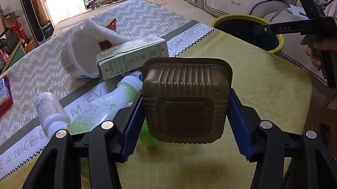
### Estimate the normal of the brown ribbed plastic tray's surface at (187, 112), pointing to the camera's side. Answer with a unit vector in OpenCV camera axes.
[-0.18, 0.43, -0.88]

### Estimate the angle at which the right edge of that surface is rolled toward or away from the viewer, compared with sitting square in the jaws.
toward the viewer by 6 degrees

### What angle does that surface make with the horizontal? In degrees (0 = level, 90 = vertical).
63 degrees

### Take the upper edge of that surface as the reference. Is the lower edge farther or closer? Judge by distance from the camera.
farther

